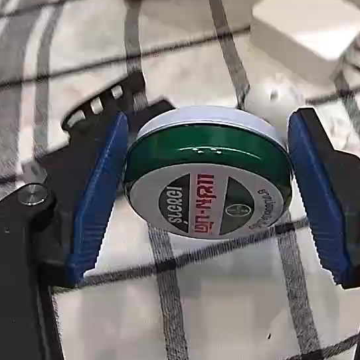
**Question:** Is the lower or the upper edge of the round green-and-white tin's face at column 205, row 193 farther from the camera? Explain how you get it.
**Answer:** Normal (right, down, forward): x=-0.08, y=0.79, z=-0.61
Result: lower

